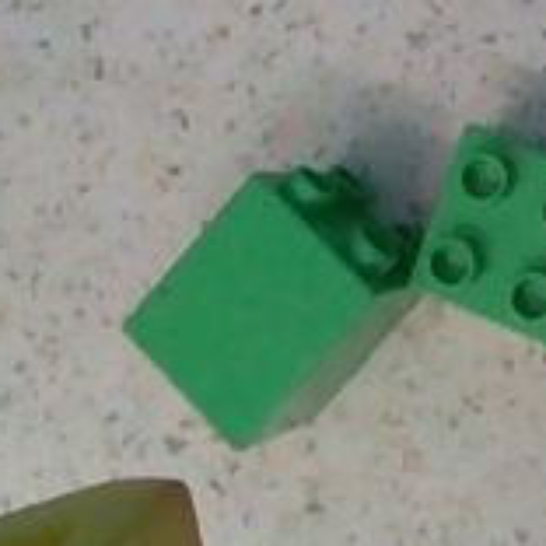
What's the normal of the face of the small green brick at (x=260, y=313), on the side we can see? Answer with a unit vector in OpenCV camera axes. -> [-0.43, 0.06, -0.90]
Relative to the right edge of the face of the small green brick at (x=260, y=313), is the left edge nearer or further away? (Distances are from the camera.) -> Further away.
